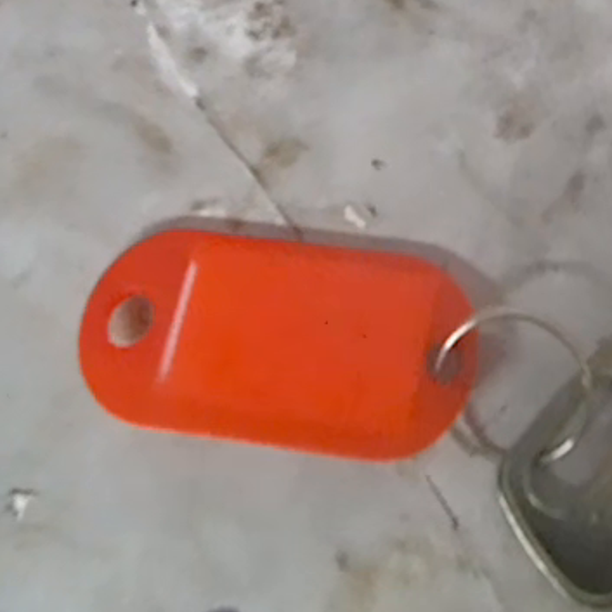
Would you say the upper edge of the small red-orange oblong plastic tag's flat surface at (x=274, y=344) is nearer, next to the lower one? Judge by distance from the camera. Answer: no
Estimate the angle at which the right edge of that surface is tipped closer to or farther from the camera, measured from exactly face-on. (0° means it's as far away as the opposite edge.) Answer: 26 deg closer to the camera
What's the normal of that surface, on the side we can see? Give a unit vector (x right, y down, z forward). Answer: [-0.41, -0.20, -0.89]
